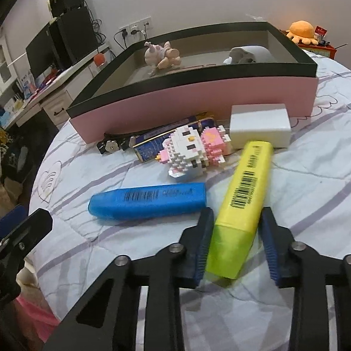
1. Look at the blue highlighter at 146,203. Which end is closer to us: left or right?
The right end.
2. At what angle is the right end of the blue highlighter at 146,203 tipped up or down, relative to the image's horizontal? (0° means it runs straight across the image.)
7° up.
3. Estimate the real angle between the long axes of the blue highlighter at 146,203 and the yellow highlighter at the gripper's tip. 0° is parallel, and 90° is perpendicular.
63°.
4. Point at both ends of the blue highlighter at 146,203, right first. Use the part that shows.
206,195 and 87,209
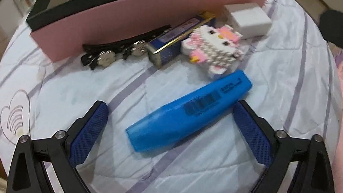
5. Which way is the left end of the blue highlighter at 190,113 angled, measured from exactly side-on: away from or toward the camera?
Toward the camera.
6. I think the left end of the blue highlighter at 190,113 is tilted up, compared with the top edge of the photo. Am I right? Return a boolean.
False
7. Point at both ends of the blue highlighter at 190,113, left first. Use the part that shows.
131,143 and 246,76
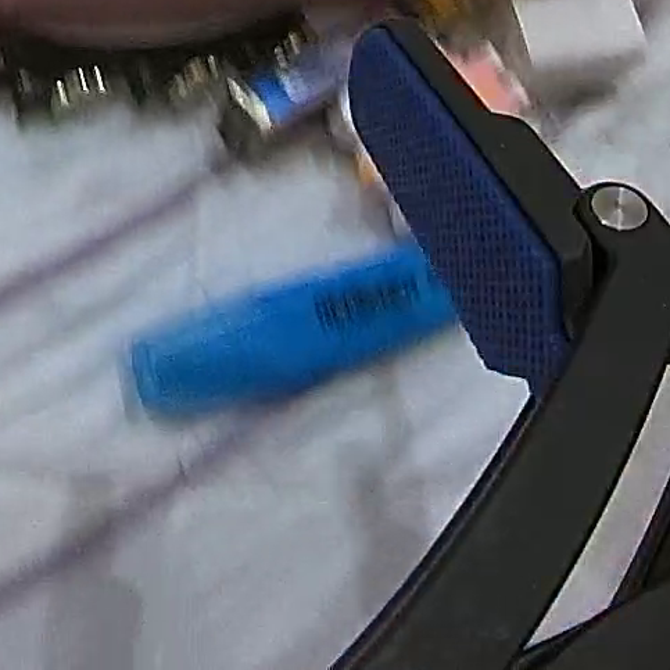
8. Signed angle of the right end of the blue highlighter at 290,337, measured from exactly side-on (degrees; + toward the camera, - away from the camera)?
-26
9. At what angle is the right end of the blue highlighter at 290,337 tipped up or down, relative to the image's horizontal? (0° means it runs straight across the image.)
20° up.
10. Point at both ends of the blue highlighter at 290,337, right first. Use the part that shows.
442,275 and 132,385
